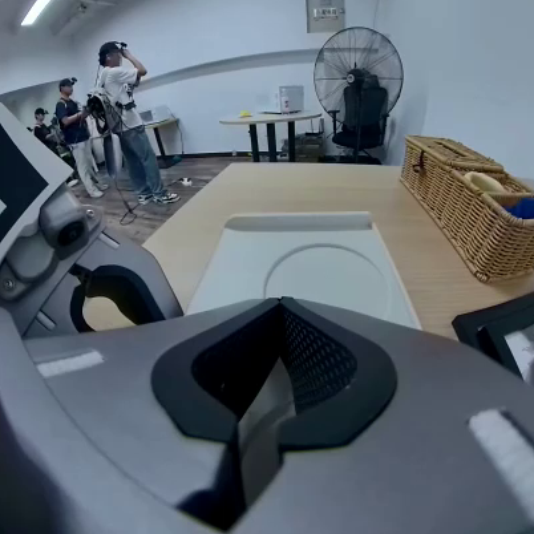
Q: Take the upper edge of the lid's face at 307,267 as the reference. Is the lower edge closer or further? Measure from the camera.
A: Closer.
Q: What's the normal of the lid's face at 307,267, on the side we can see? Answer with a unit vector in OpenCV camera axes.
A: (-0.14, -0.65, -0.75)
